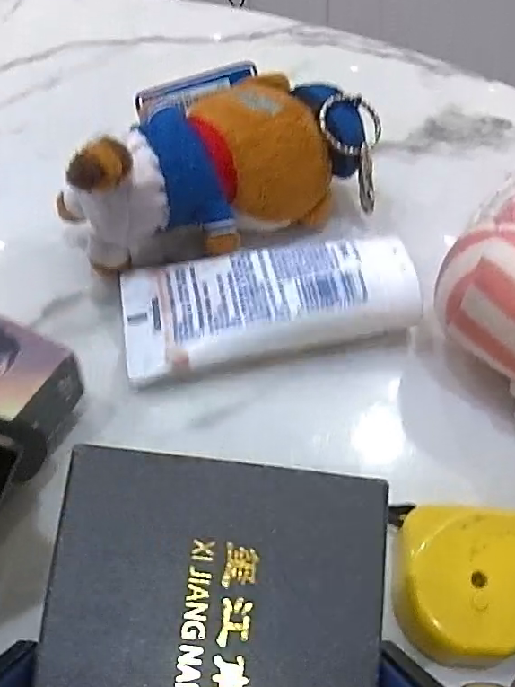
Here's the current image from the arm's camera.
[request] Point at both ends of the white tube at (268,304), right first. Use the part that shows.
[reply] (418,278) and (119,337)
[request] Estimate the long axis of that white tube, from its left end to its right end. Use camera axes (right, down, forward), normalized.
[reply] [0.98, -0.20, -0.07]
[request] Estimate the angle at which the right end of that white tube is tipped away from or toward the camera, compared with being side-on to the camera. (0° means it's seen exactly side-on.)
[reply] toward by 2 degrees
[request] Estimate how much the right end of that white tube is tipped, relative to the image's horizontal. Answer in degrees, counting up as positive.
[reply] 11
